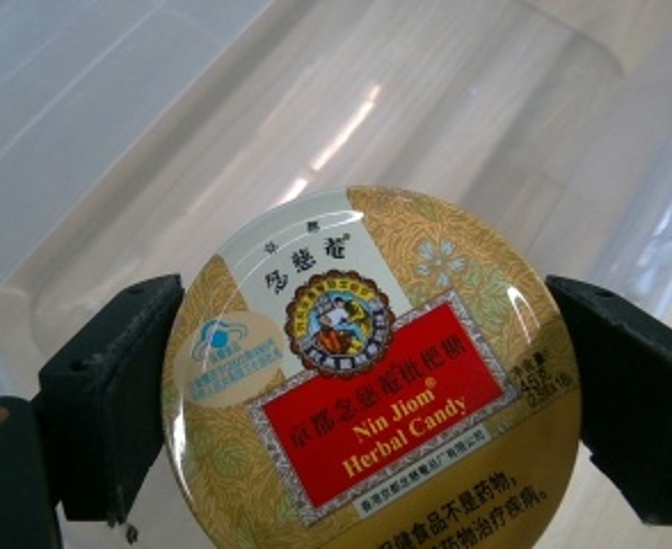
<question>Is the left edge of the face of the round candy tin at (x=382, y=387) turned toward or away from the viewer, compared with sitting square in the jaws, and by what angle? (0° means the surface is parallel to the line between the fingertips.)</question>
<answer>2° toward</answer>
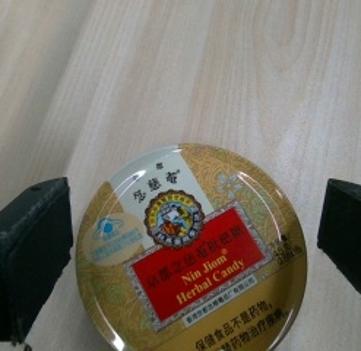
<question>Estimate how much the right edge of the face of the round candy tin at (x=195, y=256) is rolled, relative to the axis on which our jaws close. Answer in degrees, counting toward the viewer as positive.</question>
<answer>-2</answer>
